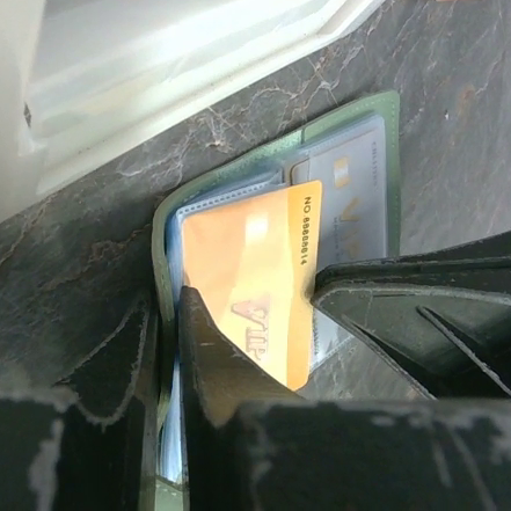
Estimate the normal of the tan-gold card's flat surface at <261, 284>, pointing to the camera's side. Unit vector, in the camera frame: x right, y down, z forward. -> (0.66, 0.31, -0.68)
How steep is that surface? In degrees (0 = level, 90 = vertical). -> 8 deg.
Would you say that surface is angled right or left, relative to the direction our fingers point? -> Right.
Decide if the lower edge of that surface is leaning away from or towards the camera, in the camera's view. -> Away.
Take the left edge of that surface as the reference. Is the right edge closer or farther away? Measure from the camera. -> Farther away.
